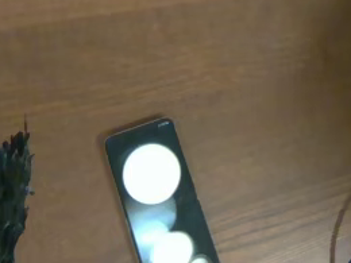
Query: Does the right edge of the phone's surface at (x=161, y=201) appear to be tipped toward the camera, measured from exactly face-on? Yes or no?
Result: No.
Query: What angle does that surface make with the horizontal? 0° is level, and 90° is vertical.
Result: 1 deg.
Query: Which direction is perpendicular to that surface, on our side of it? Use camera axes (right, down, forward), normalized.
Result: (0.22, -0.10, -0.97)
